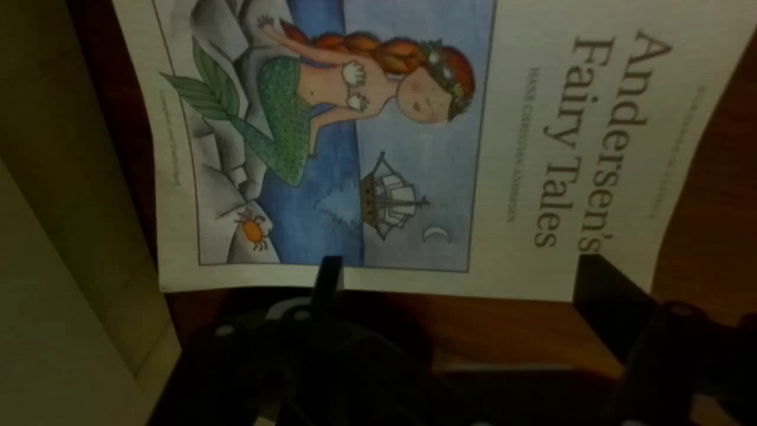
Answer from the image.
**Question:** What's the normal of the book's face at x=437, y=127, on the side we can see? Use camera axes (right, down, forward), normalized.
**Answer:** [-0.16, 0.51, -0.85]

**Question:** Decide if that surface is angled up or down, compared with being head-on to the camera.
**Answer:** down

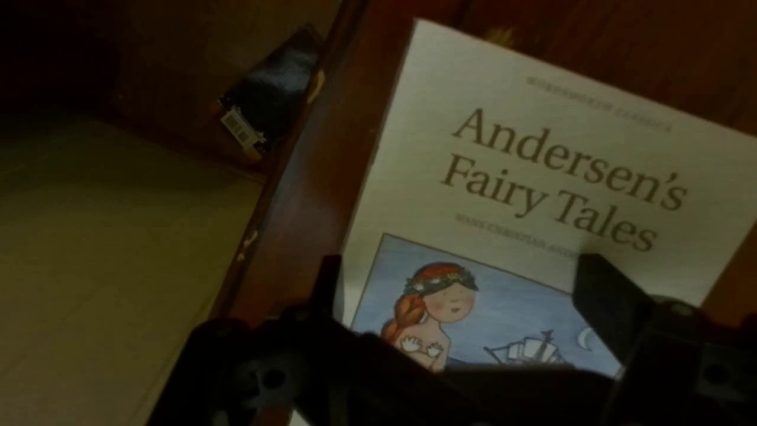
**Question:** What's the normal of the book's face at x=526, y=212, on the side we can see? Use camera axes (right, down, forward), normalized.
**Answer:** [-0.07, 0.31, -0.95]

